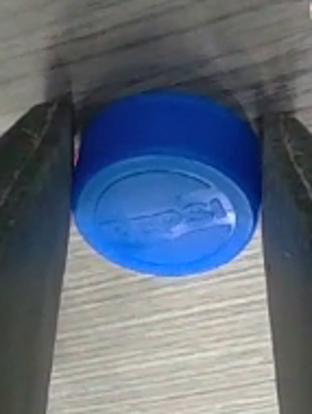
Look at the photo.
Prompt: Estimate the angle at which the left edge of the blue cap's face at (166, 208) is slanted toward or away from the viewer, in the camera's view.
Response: away from the viewer by 5 deg

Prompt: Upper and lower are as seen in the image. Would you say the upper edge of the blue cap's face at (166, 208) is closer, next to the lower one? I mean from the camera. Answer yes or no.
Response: yes

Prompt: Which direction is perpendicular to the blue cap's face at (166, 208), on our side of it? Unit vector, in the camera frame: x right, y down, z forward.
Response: x=-0.07, y=0.66, z=-0.75

